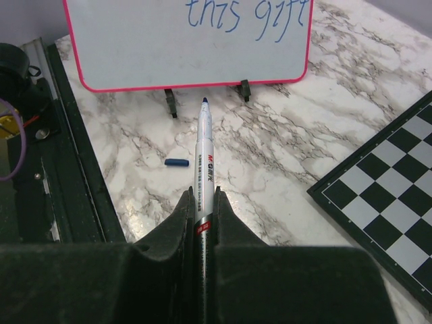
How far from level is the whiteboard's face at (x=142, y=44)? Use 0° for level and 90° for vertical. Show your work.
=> Normal (right, down, forward): (0.28, 0.33, -0.90)
Up: (-0.14, -0.50, -0.85)
Result: 56°.
